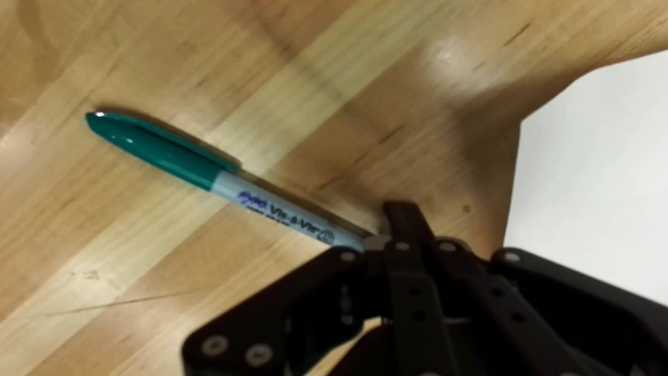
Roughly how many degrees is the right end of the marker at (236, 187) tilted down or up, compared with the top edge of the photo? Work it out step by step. Ends: right (361, 251); left (88, 110)
Result: 27 deg down
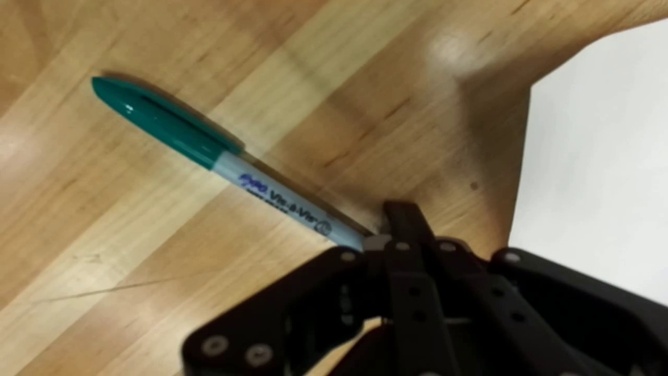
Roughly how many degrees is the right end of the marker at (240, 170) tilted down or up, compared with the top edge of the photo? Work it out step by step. Ends: right (361, 249); left (95, 75)
Result: 33 deg down
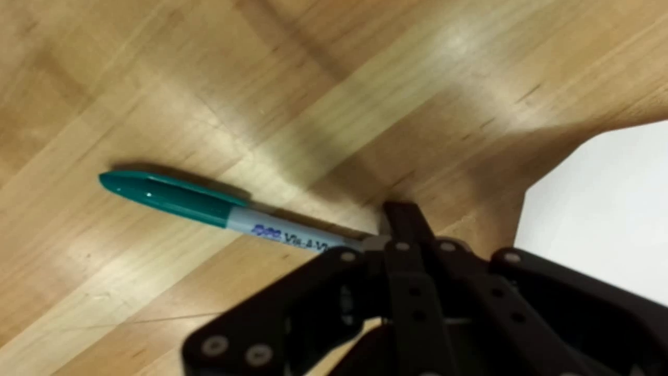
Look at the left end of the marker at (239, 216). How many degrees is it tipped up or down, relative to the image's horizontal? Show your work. Ends: left (100, 174); right (359, 253)
Result: 17 deg up
